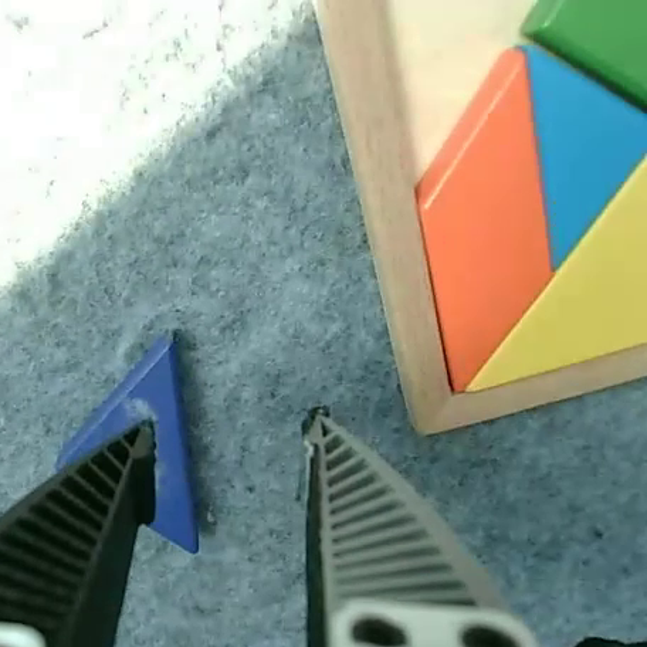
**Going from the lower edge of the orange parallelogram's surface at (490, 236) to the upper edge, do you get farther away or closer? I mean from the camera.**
Closer.

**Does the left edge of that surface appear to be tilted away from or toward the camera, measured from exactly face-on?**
Toward.

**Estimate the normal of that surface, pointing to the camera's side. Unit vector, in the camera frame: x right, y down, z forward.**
x=0.18, y=0.38, z=-0.91

